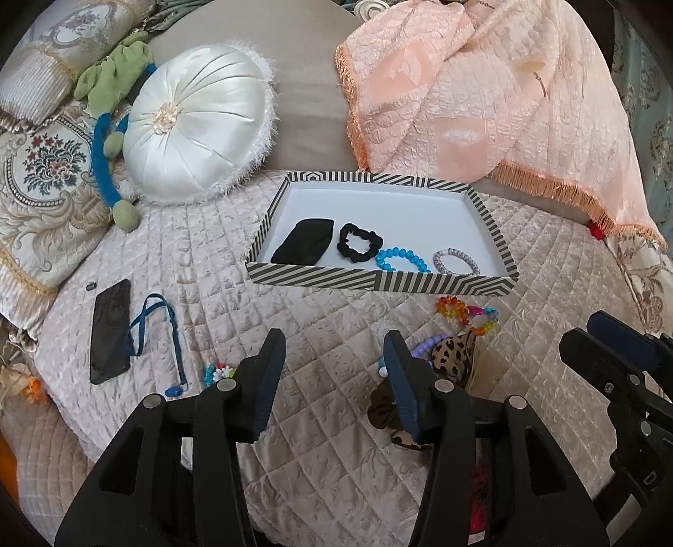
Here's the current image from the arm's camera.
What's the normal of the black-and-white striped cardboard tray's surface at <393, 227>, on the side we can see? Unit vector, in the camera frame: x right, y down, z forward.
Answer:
x=-0.01, y=-0.68, z=-0.74
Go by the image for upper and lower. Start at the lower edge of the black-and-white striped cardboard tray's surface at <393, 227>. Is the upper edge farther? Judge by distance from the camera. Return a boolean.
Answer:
true
